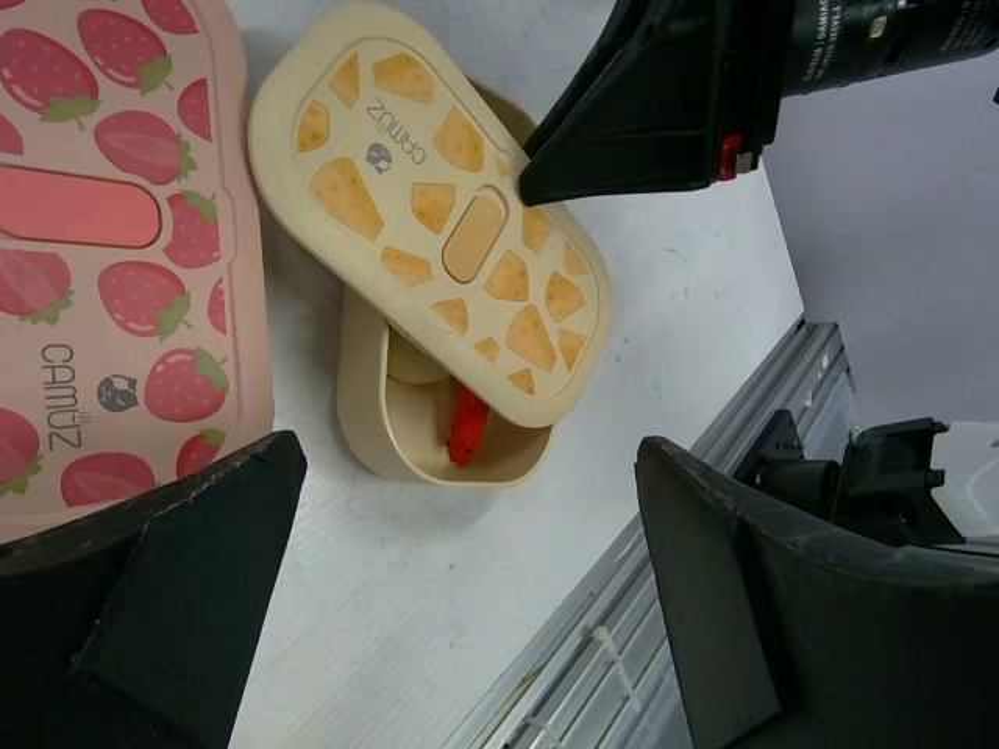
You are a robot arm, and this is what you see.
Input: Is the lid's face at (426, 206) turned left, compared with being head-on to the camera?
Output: No
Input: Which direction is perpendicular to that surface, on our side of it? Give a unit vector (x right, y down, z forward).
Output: x=0.67, y=0.04, z=-0.74
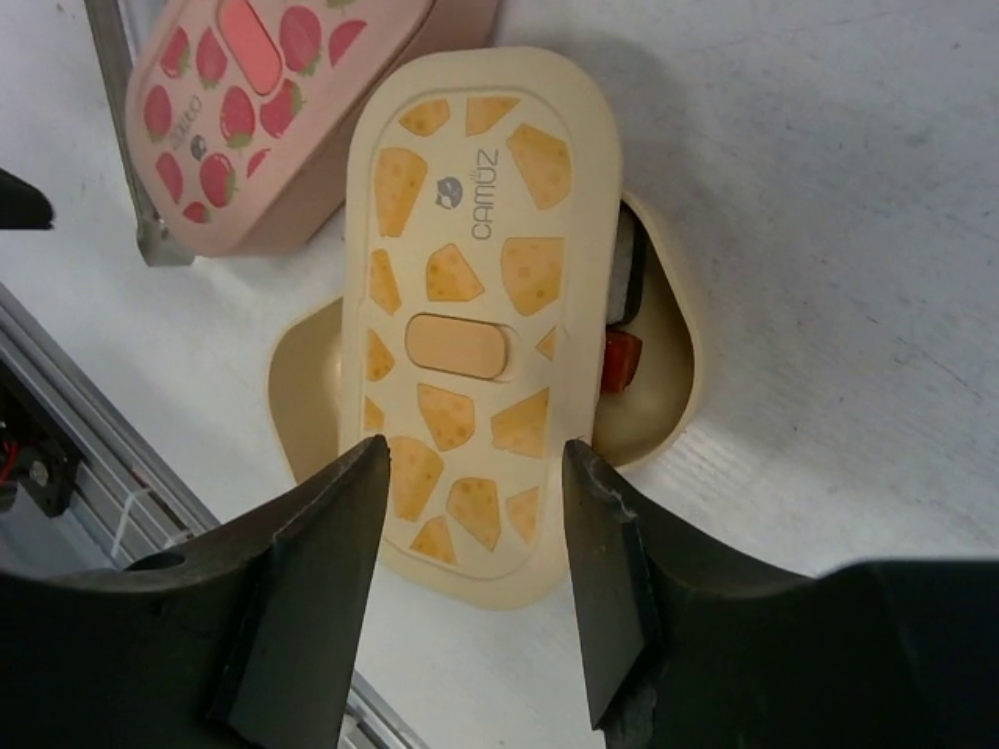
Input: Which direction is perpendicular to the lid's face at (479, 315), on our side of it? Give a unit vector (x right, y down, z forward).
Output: x=-0.47, y=0.14, z=-0.87
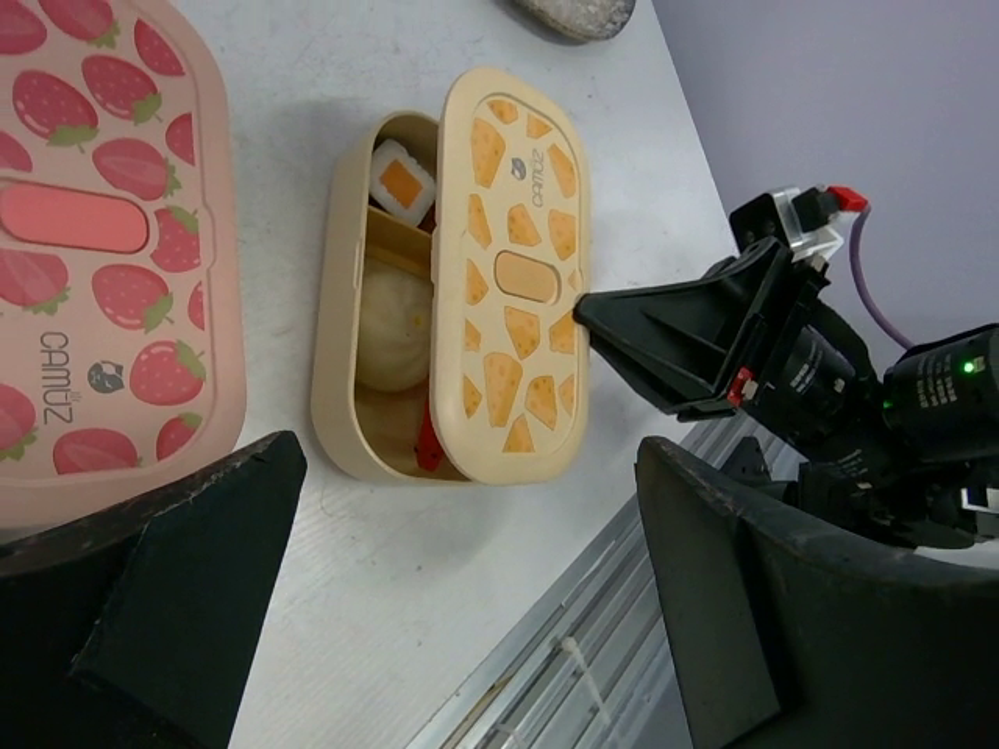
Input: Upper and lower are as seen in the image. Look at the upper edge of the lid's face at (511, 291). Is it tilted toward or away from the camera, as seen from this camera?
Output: Away from the camera
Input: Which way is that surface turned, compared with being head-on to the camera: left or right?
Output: Right
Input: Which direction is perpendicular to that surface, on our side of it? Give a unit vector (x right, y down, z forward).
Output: x=0.71, y=-0.08, z=-0.70
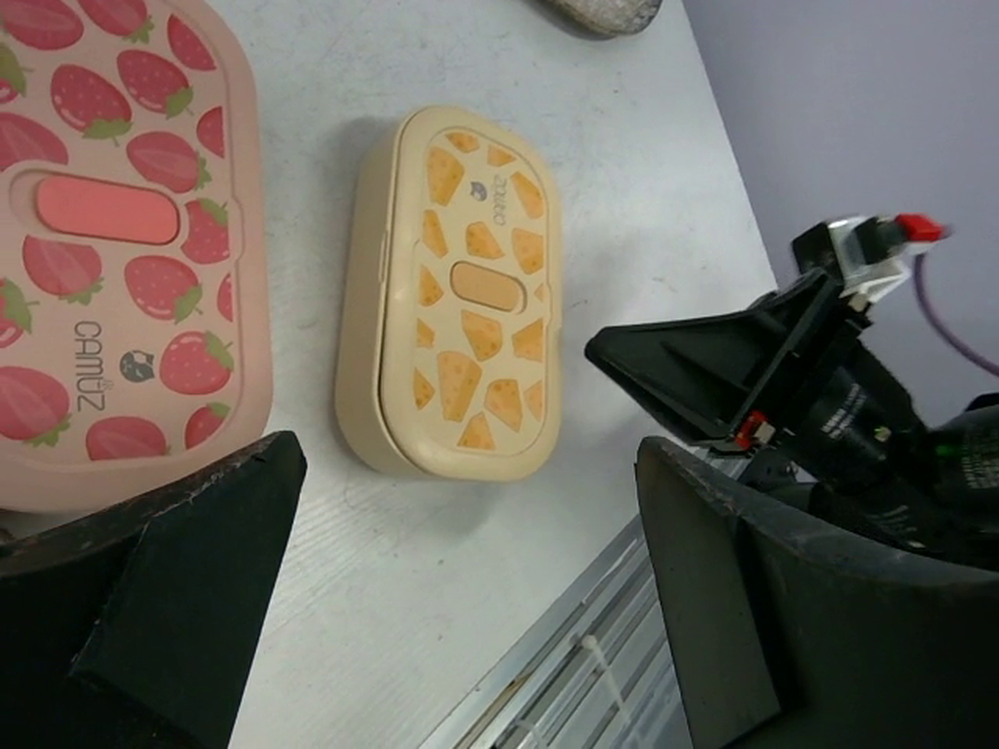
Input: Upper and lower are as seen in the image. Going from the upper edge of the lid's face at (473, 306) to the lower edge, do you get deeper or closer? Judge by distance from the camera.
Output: Closer
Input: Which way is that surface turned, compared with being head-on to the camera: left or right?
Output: Right
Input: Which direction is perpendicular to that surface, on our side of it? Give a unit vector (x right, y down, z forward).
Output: x=0.63, y=-0.17, z=-0.76
